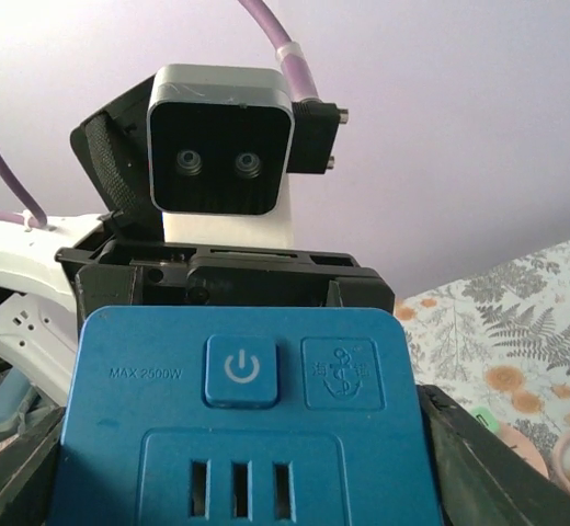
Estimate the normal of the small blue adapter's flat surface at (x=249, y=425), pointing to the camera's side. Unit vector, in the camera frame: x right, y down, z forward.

[0.14, -0.51, -0.85]

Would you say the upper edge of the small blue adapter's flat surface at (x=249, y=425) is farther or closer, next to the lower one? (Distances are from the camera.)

Farther.

